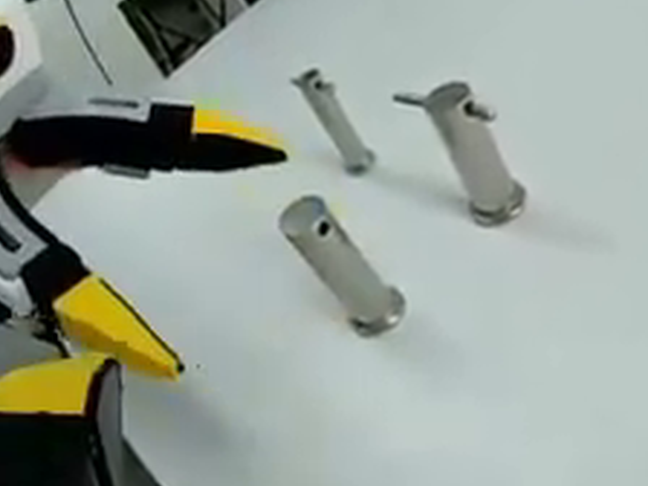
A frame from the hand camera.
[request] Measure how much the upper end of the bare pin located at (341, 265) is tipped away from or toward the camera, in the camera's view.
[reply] toward the camera by 40 deg
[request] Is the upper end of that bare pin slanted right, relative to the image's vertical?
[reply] nope
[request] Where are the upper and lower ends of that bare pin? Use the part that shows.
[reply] (290, 203) and (393, 326)
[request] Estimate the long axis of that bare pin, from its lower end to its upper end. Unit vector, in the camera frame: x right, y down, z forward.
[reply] [-0.50, -0.62, -0.60]
